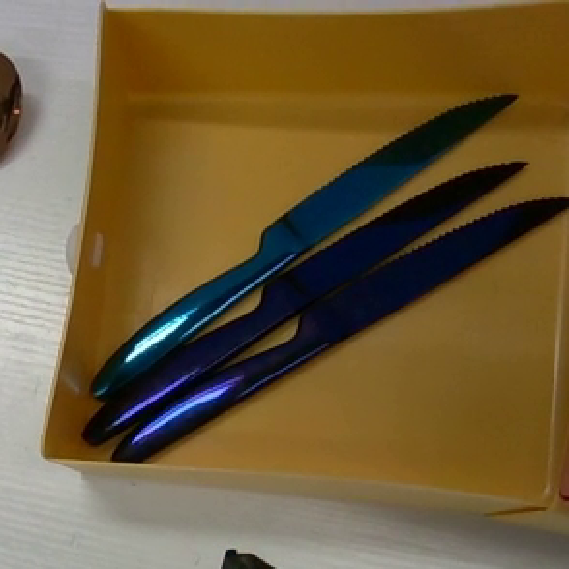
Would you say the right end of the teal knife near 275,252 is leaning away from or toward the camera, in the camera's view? Away from the camera.
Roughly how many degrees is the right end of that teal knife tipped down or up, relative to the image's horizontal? 37 degrees up.
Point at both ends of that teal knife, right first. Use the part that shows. 505,81 and 90,390
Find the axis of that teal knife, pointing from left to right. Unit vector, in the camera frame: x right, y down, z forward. [0.77, -0.57, 0.28]
